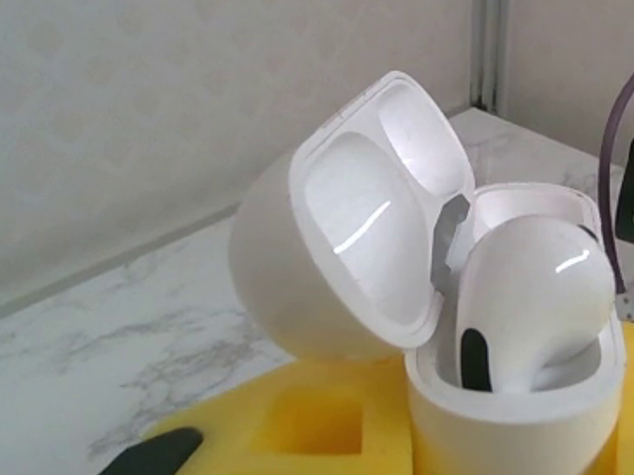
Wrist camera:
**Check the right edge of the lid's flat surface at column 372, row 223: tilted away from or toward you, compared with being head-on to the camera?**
away from me

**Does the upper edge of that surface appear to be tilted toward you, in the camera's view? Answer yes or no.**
no

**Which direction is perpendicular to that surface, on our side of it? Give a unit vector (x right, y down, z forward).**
x=0.75, y=-0.45, z=-0.48

